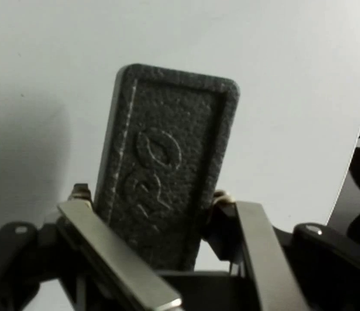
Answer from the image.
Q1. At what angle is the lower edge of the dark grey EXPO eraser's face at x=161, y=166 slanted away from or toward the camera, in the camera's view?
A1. Away by 11 degrees

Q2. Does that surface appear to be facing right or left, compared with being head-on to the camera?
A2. Right

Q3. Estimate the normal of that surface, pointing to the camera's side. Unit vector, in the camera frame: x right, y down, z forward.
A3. [0.31, 0.16, -0.94]

